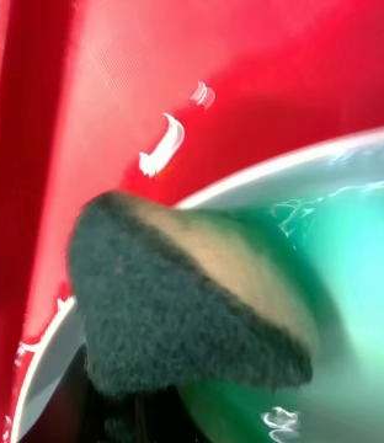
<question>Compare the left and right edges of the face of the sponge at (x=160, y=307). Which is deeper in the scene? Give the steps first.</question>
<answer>Normal (right, down, forward): (-0.14, 0.05, -0.99)
Result: the left edge</answer>
